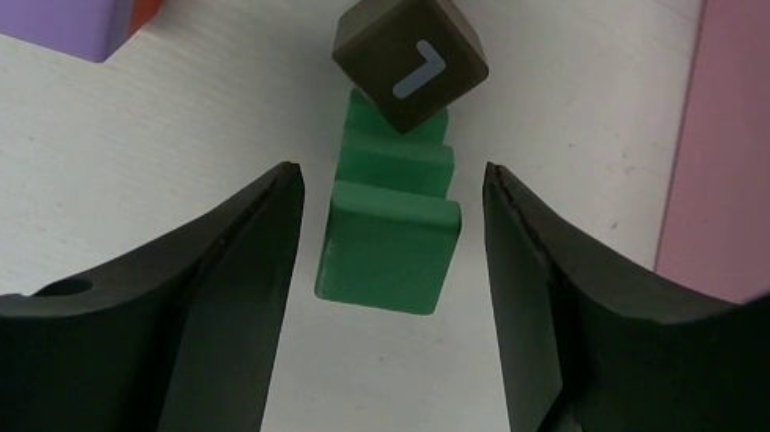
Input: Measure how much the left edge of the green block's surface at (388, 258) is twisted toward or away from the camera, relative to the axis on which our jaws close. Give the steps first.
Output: Normal (right, down, forward): [-0.03, 0.57, -0.82]
Line between the fingertips: [1.00, 0.01, -0.05]
Result: 1 degree toward
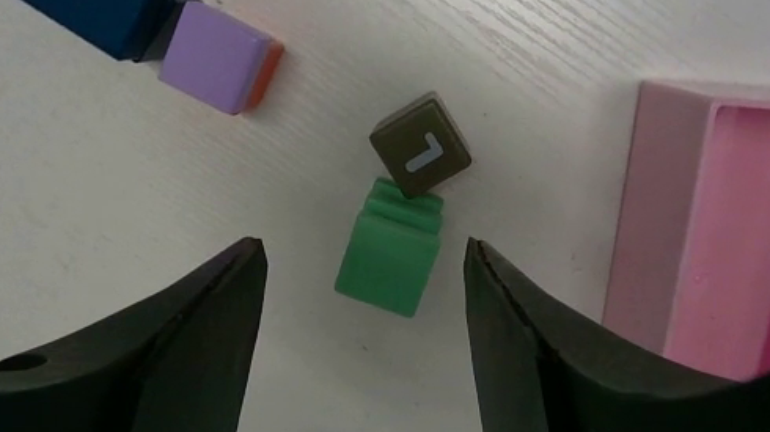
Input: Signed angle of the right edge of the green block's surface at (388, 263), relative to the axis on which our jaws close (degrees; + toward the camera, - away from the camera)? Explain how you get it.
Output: Normal (right, down, forward): [-0.11, 0.26, -0.96]
Line between the fingertips: [1.00, 0.01, -0.01]
Result: 6
